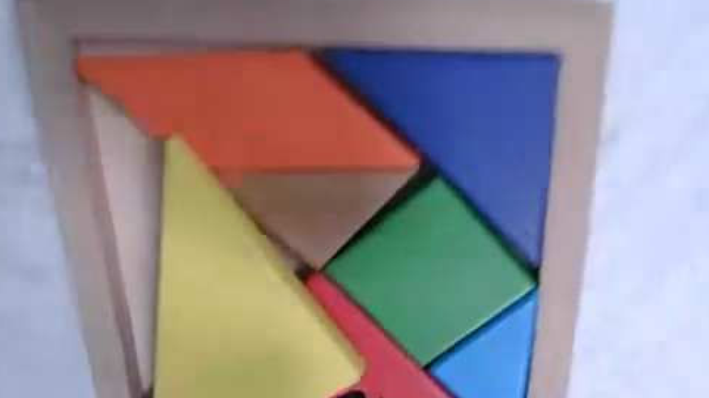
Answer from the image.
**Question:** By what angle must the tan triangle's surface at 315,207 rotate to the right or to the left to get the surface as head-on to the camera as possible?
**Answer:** Turn it right by 11 degrees

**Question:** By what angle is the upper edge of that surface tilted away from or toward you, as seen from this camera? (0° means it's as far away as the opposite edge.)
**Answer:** Toward by 17 degrees

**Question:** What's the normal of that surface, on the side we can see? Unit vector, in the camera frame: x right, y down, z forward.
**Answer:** [-0.14, 0.27, -0.95]

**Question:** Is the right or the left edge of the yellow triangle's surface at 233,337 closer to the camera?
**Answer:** Right

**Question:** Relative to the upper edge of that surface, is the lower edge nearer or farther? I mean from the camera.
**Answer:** Farther

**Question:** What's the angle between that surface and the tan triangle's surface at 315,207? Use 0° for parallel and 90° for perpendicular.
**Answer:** 2 degrees

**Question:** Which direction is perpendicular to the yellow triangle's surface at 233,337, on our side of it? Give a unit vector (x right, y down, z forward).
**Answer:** [-0.17, 0.25, -0.95]

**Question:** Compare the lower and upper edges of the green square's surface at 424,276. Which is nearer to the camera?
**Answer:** Upper

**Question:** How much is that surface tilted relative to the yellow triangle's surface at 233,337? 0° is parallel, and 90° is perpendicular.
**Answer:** 2 degrees

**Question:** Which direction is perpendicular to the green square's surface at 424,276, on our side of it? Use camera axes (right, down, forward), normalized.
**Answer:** [-0.13, 0.26, -0.96]

